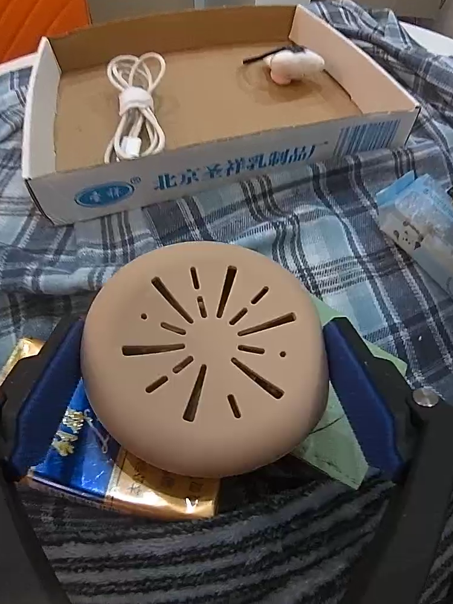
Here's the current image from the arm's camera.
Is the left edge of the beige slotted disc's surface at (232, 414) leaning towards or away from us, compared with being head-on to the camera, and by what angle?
7° towards
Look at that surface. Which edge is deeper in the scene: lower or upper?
upper
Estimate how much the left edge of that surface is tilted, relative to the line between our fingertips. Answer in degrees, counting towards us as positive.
1
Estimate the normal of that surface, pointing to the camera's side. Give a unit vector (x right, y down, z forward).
x=0.09, y=-0.50, z=-0.86
